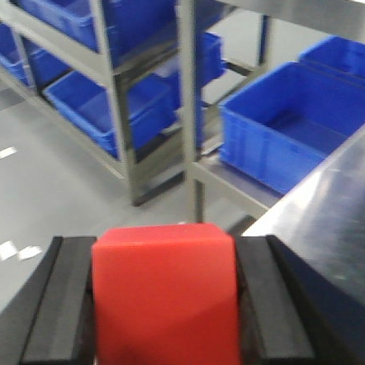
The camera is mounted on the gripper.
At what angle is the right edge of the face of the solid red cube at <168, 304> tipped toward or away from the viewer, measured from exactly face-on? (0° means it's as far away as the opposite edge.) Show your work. Normal (right, down, forward): [0.07, 0.21, -0.98]
Result: Away by 2°.
